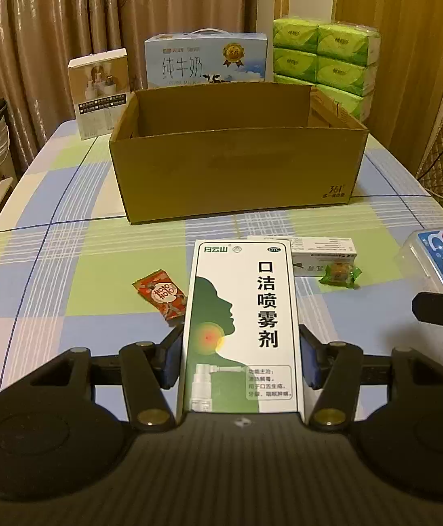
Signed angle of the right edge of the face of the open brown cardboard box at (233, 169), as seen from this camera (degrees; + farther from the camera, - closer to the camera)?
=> 11
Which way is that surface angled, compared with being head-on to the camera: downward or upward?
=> Downward
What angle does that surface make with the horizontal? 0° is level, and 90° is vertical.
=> 88°
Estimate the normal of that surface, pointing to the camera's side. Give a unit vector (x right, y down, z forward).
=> (0.14, 0.76, -0.64)
